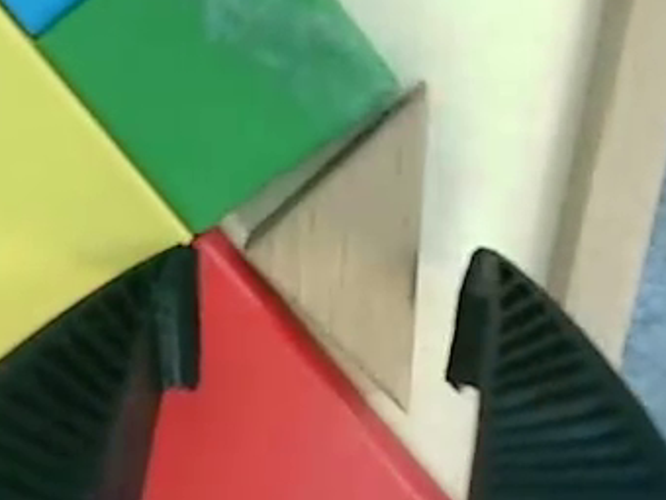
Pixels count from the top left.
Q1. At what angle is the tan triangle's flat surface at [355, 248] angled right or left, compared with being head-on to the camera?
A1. 2° left.

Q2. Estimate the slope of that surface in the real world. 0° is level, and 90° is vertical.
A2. 5°.

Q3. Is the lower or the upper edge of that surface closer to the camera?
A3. Upper.

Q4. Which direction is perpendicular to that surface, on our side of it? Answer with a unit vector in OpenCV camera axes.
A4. (-0.05, 0.42, -0.91)

